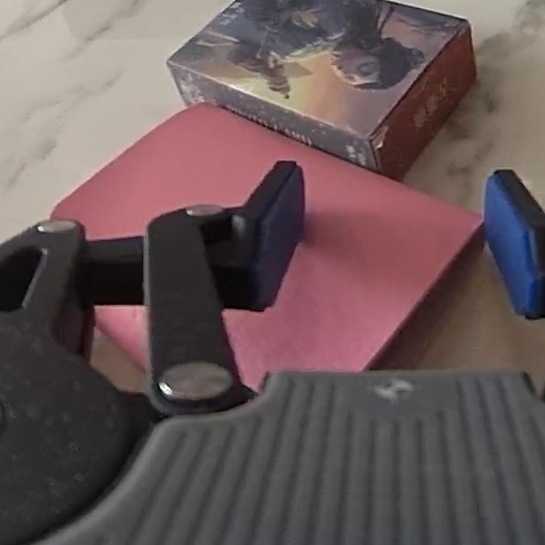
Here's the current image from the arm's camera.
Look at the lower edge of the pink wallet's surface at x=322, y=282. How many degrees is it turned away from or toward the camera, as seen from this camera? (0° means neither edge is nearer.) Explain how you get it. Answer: Normal (right, down, forward): (-0.24, -0.57, -0.79)
Result: 34° toward
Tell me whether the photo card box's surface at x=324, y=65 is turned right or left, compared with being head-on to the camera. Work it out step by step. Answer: Normal (right, down, forward): (-0.30, -0.53, -0.80)
Result: Left
